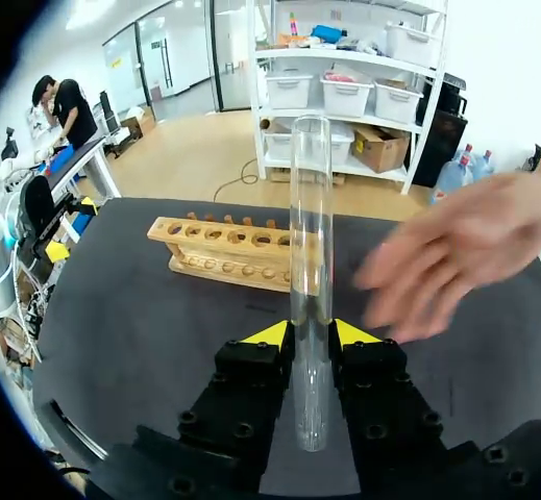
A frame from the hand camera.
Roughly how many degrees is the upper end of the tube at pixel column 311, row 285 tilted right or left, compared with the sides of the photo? 0 degrees.
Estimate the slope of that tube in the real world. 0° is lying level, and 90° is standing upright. 30 degrees.
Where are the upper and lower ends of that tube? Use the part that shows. column 311, row 116 and column 313, row 451
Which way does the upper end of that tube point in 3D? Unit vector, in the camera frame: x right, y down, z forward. [0.02, -0.99, 0.11]
